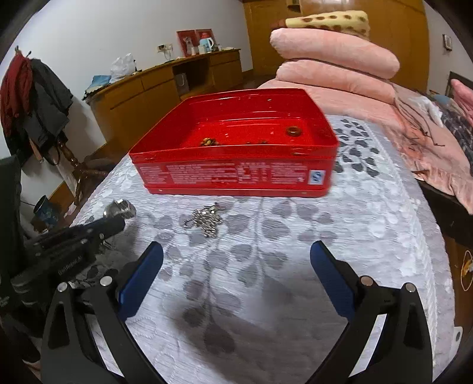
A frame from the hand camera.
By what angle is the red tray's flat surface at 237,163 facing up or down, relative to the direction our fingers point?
32 deg down

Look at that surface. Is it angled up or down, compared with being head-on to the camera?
Down

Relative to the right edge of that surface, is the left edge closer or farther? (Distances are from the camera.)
Farther

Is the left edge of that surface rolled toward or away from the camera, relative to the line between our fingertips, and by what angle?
9 deg away from the camera

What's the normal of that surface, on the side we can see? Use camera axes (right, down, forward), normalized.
x=-0.15, y=0.71, z=-0.69

